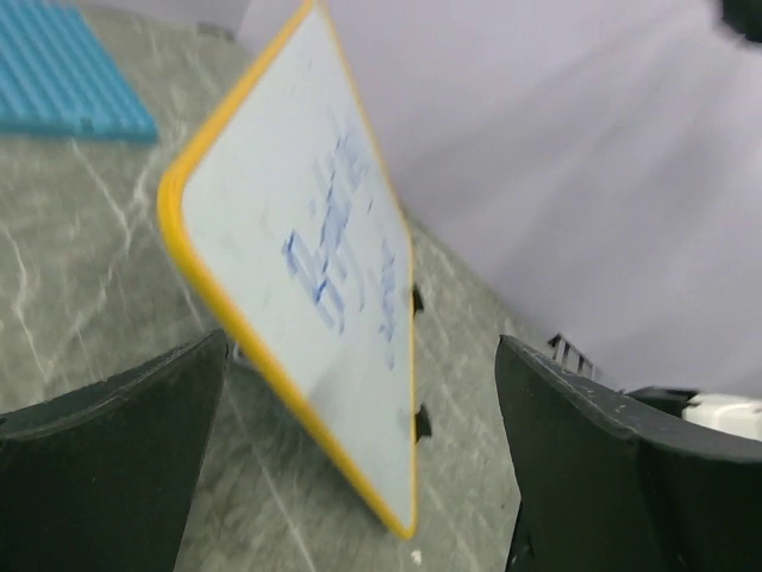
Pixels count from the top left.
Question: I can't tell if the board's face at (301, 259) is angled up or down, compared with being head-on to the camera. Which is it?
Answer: Up.

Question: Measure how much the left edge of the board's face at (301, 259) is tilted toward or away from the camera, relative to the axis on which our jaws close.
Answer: Toward by 70°.

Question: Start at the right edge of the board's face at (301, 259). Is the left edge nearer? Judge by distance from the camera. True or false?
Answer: True.

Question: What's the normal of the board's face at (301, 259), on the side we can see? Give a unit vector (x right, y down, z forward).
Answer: x=0.94, y=-0.23, z=-0.25

